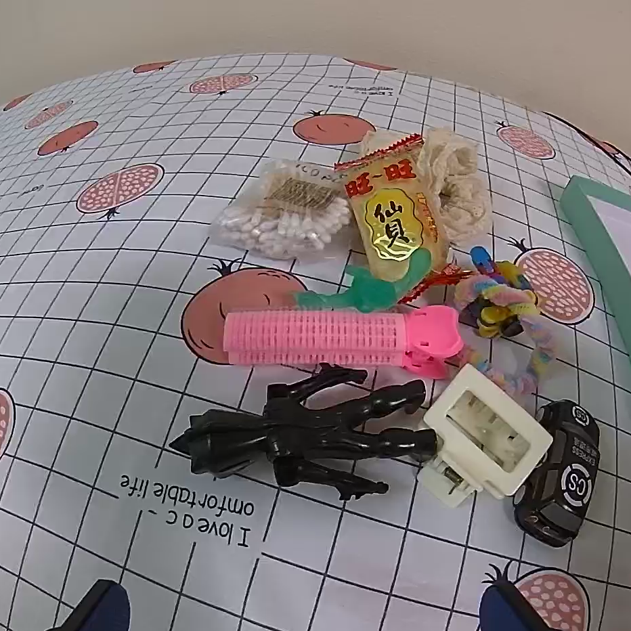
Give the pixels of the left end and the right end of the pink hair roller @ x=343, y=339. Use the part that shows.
x=222, y=338 and x=463, y=347
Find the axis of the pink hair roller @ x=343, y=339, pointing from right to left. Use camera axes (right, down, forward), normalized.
x=-1.00, y=-0.02, z=0.06
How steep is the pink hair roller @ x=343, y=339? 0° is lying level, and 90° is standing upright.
3°
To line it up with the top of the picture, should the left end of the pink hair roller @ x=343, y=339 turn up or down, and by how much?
turn it 2° down
